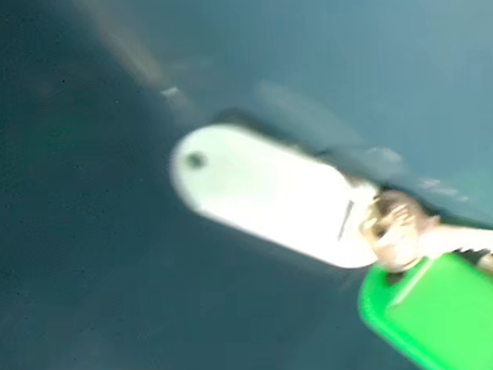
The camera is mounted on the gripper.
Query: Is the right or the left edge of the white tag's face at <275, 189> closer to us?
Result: Right.
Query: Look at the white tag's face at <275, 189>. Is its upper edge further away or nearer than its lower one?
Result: Nearer.
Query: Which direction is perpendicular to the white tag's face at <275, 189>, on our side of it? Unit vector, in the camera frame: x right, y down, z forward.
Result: [-0.70, 0.14, -0.70]
